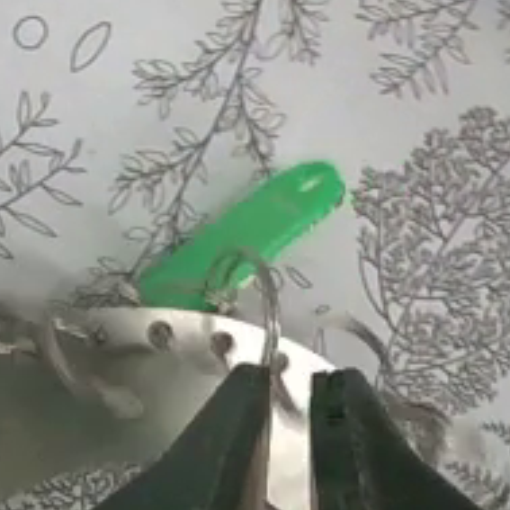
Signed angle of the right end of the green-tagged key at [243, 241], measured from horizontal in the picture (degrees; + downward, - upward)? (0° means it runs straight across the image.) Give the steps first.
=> Ends: right [336, 171]; left [149, 311]
Result: -37
